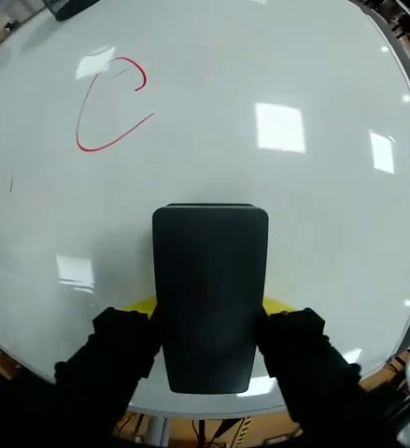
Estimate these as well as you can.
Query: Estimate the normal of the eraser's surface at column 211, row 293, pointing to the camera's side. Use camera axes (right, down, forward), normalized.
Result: (-0.01, 0.06, -1.00)
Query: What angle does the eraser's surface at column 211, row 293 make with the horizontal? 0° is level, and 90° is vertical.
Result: 3 deg
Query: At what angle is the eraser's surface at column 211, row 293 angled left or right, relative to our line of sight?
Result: 2 deg right
